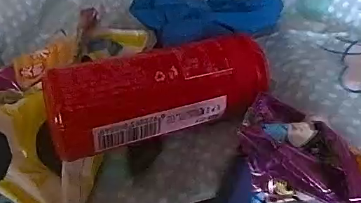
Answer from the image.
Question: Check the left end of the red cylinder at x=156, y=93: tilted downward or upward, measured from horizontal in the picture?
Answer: down

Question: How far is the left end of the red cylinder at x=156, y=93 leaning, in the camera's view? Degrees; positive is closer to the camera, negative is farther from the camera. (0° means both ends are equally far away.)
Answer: 20

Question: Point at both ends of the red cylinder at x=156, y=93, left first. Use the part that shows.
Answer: x=47, y=121 and x=267, y=65

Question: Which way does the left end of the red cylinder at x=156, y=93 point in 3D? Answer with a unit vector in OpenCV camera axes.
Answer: (-0.90, 0.24, -0.36)

